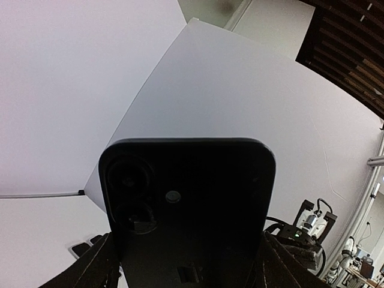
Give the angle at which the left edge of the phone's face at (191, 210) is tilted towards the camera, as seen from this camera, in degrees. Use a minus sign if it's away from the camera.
2
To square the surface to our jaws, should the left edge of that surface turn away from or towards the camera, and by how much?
0°.
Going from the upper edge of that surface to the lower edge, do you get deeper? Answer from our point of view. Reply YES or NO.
YES
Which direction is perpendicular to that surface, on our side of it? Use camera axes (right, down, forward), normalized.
(0.03, 0.27, -0.96)
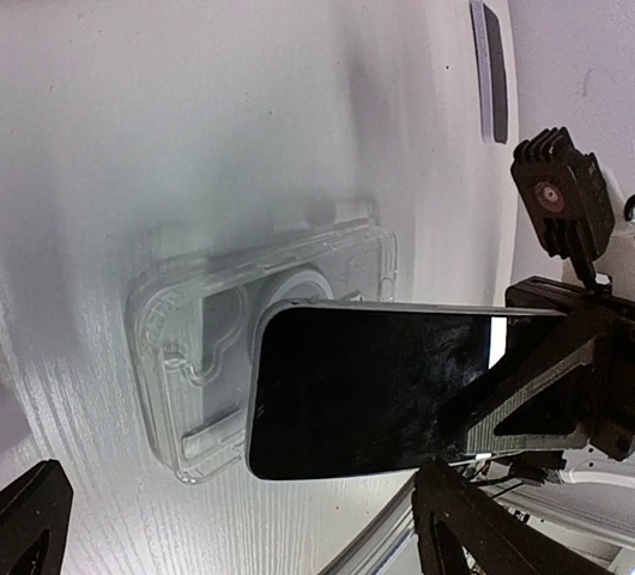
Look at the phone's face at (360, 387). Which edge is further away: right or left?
Right.
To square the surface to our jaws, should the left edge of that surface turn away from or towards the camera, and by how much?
Turn it 4° away from the camera.
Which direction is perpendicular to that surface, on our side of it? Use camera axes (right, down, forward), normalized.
(0.25, 0.14, -0.96)
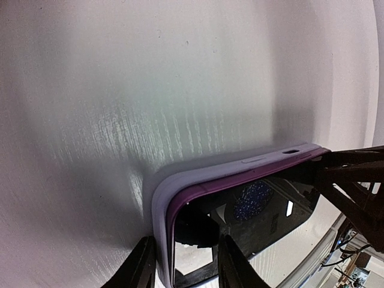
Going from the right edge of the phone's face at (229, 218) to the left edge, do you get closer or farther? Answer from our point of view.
Closer.
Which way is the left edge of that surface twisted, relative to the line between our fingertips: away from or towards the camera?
Towards.
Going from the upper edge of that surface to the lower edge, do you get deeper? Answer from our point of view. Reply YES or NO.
YES
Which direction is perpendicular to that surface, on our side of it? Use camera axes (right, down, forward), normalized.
(0.49, 0.30, -0.82)
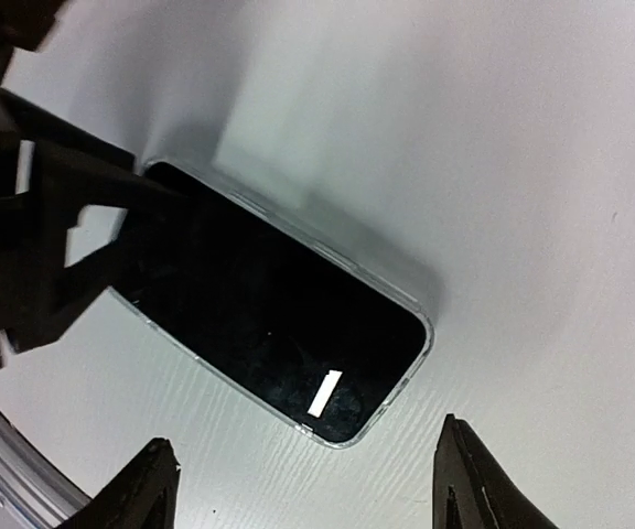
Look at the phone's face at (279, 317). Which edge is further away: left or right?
Left.
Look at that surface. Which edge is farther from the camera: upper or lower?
Lower.
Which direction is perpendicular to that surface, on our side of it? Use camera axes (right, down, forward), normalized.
(-0.19, 0.11, -0.98)
